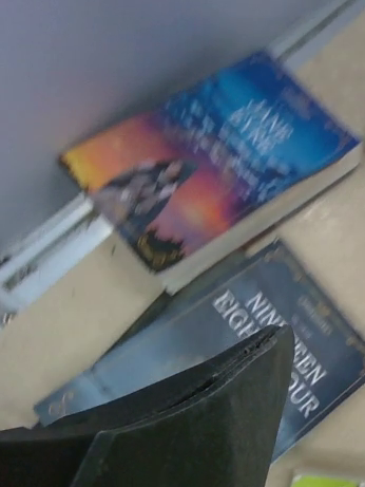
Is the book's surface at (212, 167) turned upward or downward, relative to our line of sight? Upward.
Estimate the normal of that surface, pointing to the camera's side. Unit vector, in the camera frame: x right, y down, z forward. x=-0.28, y=-0.42, z=-0.87
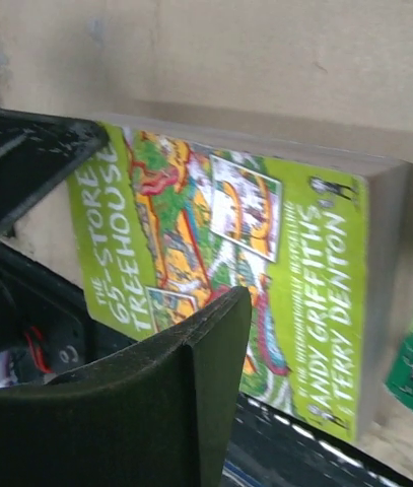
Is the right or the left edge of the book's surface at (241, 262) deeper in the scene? The left edge.
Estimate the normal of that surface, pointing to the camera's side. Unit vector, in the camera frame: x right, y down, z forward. x=-0.71, y=0.30, z=-0.63
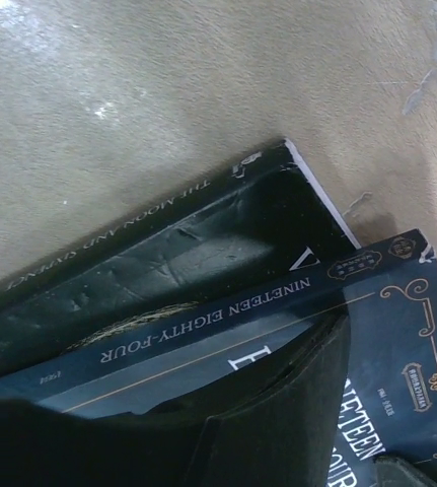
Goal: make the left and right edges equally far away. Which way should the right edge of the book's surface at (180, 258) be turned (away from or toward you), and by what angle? Turn it 5° away from me.
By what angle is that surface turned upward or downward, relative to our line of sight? 37° downward.
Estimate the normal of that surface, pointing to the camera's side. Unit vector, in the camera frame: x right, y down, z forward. x=-0.02, y=0.57, z=-0.82
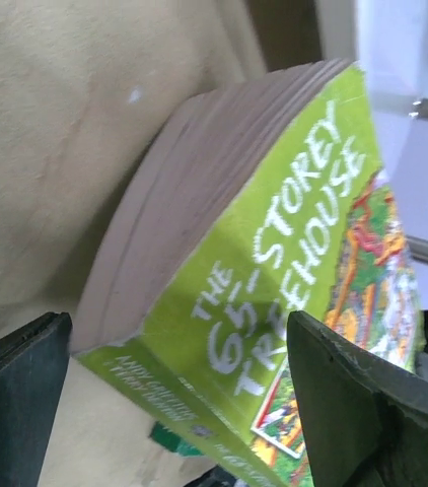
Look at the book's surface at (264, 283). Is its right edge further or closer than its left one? Further.
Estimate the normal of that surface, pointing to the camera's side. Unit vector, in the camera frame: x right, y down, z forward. x=0.68, y=0.11, z=-0.73
